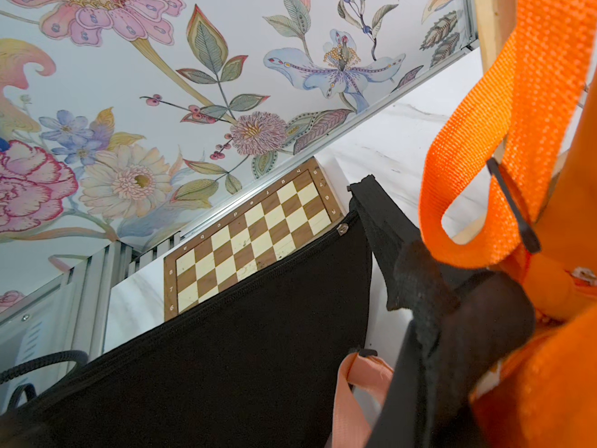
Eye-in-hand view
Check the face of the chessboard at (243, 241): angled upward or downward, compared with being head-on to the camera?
Upward.
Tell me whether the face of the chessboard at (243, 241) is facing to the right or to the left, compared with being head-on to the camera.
To the left.
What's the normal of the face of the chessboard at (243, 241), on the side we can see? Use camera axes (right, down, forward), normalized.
[-0.55, -0.42, -0.72]
